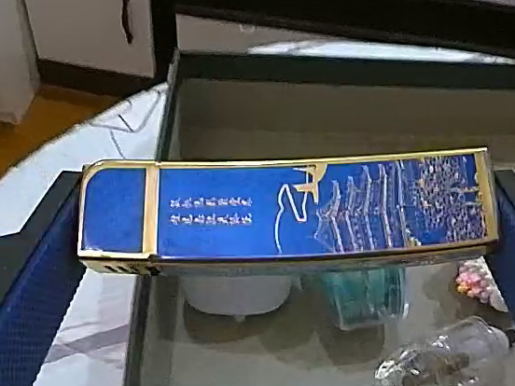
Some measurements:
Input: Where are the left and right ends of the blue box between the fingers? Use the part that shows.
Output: 72,214 and 497,196
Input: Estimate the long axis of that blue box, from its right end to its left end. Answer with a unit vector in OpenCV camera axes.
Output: (-1.00, 0.03, 0.03)
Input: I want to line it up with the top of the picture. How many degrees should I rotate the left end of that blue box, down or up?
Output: turn it 2 deg up
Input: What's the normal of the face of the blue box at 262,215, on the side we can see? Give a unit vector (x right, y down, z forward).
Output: (-0.04, -0.33, -0.94)
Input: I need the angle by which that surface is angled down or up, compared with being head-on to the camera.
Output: 17 deg up
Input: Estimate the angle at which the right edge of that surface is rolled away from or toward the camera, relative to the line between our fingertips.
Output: 1 deg toward
